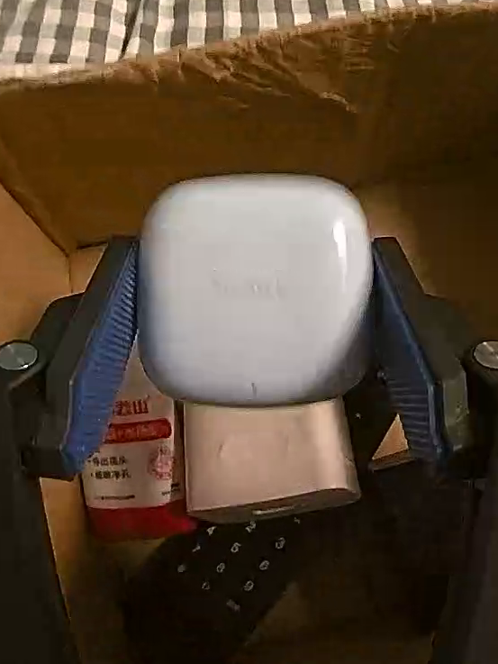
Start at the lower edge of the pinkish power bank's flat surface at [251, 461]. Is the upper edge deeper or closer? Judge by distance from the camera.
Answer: Deeper.
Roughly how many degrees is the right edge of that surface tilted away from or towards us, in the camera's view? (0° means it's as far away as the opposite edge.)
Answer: Towards by 24 deg.
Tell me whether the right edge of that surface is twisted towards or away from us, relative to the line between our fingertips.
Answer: Towards.
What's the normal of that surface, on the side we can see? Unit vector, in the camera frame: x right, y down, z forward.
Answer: (-0.41, -0.39, -0.83)
